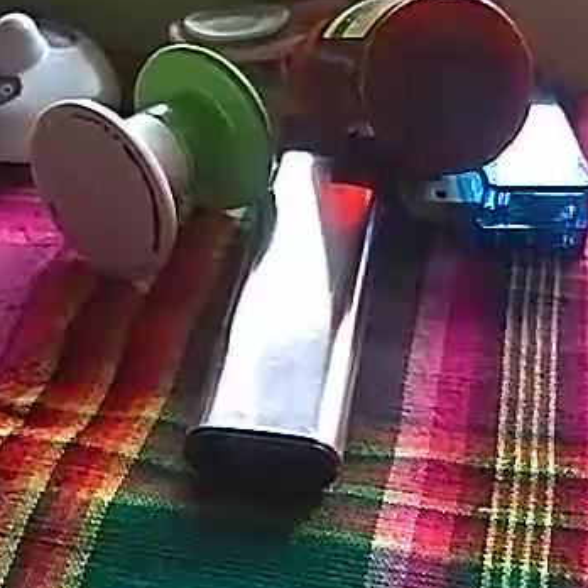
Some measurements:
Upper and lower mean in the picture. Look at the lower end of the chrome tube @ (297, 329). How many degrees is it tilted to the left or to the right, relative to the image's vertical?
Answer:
12° left
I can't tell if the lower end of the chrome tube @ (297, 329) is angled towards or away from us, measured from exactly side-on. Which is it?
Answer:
Towards
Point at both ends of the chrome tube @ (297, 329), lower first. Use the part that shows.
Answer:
(261, 501) and (334, 158)
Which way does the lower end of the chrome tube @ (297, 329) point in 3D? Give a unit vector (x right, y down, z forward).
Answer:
[-0.14, 0.63, -0.77]
